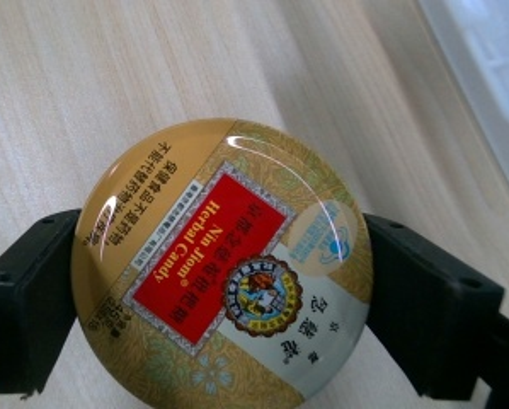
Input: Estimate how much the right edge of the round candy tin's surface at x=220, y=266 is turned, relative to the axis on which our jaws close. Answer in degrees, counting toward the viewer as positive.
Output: 1
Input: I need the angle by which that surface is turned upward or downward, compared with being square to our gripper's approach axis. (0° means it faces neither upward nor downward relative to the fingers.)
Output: 25 degrees upward
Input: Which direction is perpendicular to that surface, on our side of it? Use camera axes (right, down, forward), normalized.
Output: x=0.20, y=-0.13, z=-0.97
